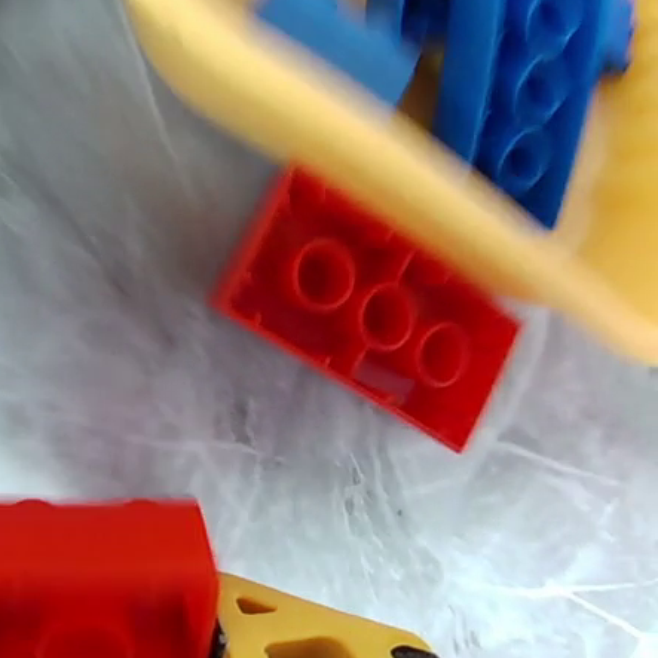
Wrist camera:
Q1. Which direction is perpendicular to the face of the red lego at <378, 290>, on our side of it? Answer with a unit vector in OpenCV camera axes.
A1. (0.28, 0.11, -0.95)

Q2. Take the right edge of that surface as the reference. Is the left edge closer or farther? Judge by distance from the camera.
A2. closer

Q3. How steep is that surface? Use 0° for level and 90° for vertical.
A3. 3 degrees

